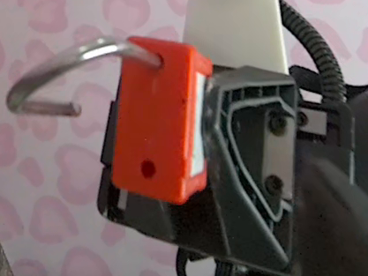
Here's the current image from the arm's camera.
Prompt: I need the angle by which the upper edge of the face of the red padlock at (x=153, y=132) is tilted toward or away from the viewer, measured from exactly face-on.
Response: toward by 5°

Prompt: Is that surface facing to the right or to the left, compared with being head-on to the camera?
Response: left

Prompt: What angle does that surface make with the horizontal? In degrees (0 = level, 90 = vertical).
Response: 88°

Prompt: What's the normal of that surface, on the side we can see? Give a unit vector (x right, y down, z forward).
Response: x=-0.14, y=0.08, z=-0.99

